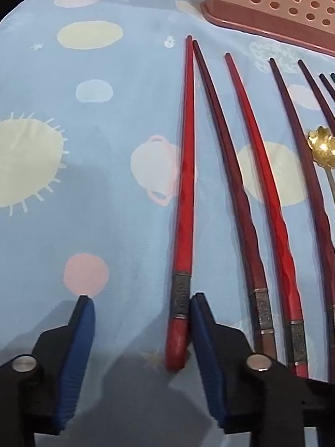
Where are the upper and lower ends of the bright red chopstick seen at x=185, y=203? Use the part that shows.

x=189, y=36 and x=173, y=371

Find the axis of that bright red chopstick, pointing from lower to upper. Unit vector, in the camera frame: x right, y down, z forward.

[0.07, -0.87, 0.48]

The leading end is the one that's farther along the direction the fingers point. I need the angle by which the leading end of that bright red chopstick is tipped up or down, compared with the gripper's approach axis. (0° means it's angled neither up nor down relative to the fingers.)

Up by 46°

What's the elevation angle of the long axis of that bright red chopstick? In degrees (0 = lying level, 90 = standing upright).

0°

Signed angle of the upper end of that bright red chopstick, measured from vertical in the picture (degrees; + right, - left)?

3

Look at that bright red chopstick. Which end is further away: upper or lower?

Upper

